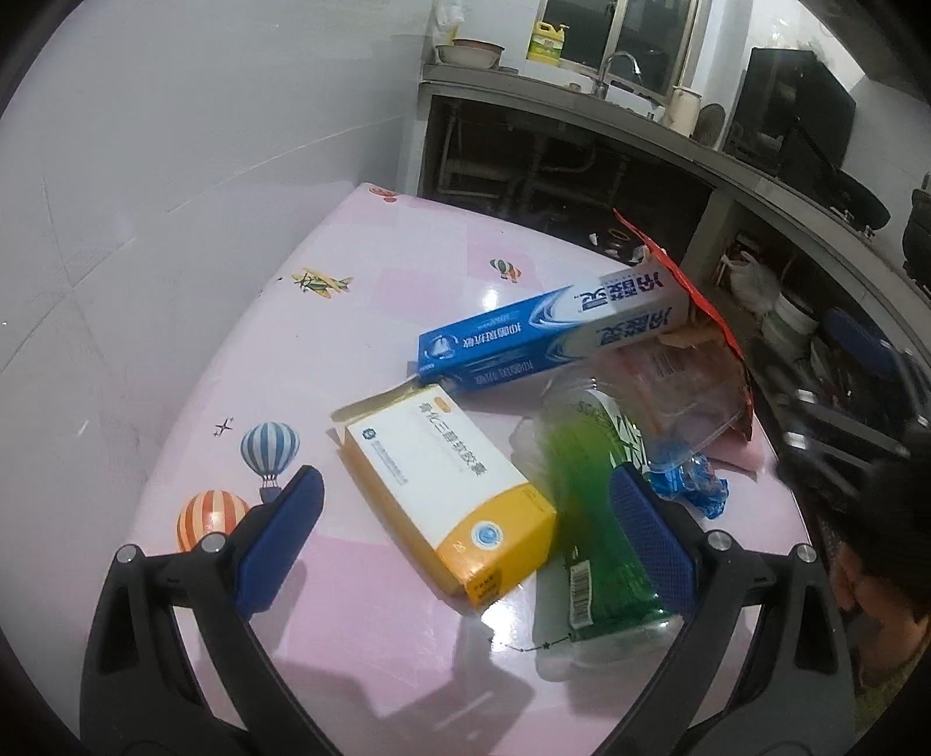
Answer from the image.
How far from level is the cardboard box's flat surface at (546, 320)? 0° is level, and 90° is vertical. 32 degrees.
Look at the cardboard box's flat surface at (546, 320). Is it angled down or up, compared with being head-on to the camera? Up.
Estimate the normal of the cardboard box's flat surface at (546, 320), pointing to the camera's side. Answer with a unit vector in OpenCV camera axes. x=-0.36, y=-0.62, z=-0.70
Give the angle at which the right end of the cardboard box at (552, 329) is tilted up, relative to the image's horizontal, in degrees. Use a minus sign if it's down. 18
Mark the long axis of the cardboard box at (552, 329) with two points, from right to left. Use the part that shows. (686, 287) and (417, 373)
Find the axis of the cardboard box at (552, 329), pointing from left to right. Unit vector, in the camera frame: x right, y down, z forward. x=0.93, y=-0.29, z=-0.23
